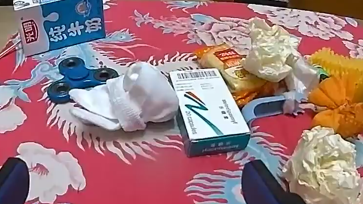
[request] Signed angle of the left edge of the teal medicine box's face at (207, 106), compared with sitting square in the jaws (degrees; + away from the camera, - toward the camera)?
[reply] 2
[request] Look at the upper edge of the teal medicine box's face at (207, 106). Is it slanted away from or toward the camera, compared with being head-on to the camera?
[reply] Away from the camera.
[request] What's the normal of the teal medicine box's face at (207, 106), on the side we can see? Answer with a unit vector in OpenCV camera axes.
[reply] x=0.06, y=-0.76, z=-0.64
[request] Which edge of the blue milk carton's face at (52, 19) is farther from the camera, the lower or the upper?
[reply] The lower edge.
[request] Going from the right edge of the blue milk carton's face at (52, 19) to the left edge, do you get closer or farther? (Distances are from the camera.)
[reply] Closer.
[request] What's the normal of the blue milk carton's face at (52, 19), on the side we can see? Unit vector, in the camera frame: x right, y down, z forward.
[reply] x=0.52, y=0.57, z=-0.63
